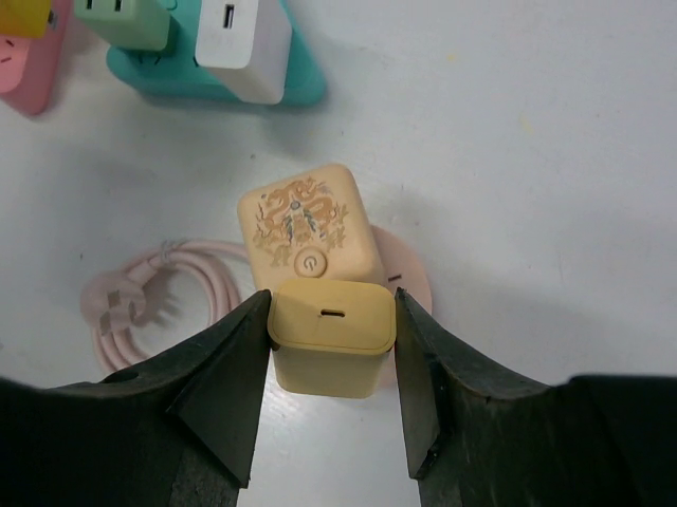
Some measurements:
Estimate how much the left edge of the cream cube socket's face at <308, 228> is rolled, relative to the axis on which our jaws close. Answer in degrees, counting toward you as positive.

-8

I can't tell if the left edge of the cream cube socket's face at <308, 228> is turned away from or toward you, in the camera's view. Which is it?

Away.

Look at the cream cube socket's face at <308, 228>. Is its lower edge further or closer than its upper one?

Closer.

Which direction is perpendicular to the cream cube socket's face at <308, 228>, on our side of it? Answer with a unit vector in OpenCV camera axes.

(-0.16, -0.19, -0.97)

